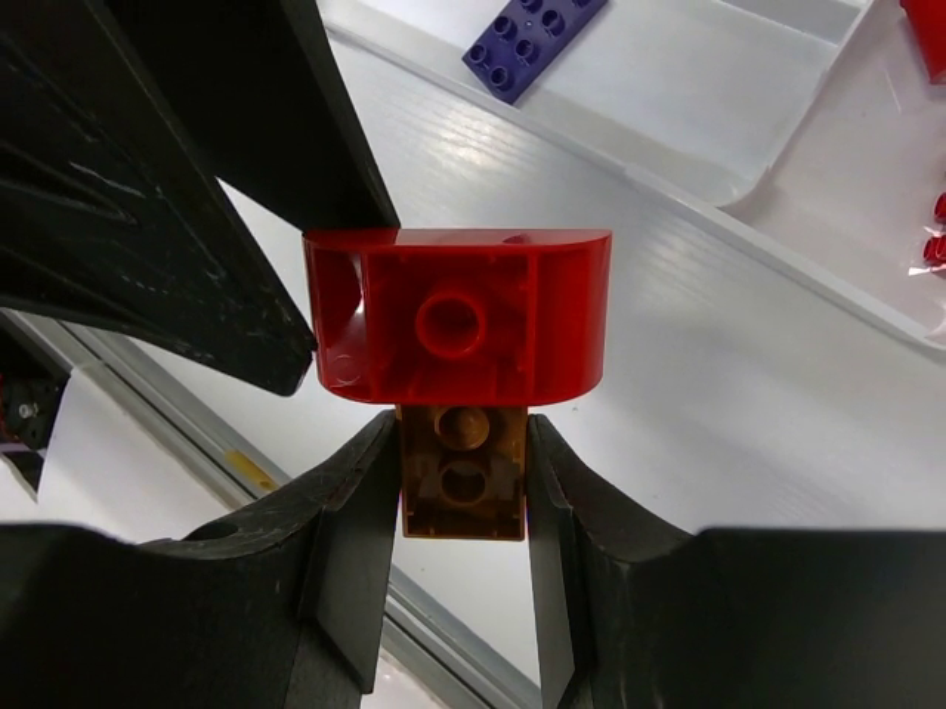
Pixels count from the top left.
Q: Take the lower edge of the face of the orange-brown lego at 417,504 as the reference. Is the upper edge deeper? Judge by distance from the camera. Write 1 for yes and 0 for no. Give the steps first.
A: Normal (right, down, forward): (-0.04, 0.32, -0.94)
Result: 0
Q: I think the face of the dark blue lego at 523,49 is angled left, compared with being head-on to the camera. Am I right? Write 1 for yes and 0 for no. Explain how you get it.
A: Normal (right, down, forward): (-0.37, 0.11, -0.92)
Result: 1
